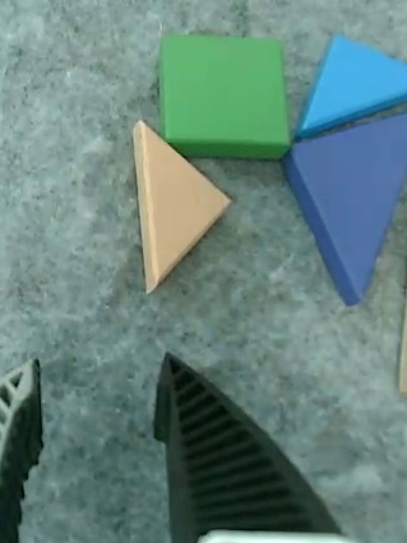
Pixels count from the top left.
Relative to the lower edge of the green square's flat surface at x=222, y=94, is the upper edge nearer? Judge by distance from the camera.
No.
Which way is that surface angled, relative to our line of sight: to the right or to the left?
To the right.
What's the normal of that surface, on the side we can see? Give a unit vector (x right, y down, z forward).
[0.23, -0.30, -0.93]
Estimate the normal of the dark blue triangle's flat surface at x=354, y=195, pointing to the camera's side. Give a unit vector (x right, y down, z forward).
[0.24, -0.29, -0.92]
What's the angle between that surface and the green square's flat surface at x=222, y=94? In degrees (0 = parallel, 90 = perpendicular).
1°.
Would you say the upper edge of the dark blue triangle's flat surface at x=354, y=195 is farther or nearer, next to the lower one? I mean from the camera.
Farther.
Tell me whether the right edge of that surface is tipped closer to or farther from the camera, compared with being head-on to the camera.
Farther from the camera.
